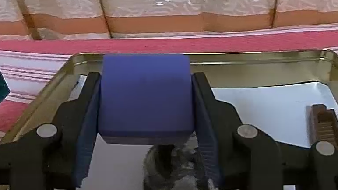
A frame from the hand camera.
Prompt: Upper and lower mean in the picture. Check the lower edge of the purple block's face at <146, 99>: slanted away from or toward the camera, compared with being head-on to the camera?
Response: toward the camera

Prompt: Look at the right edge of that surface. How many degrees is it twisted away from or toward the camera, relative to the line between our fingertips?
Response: 1 degree toward the camera

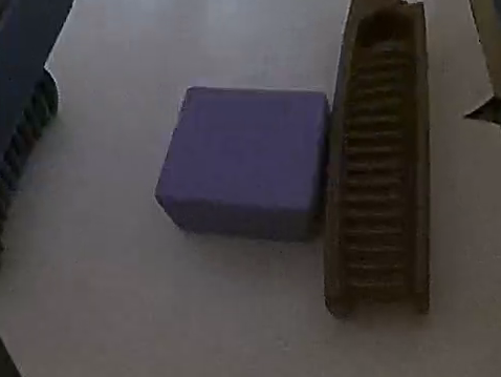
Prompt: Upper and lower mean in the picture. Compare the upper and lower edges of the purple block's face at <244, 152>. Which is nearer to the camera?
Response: the lower edge

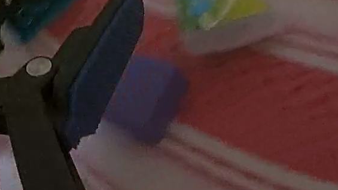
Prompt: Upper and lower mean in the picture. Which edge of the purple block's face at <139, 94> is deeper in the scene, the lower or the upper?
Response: the upper edge

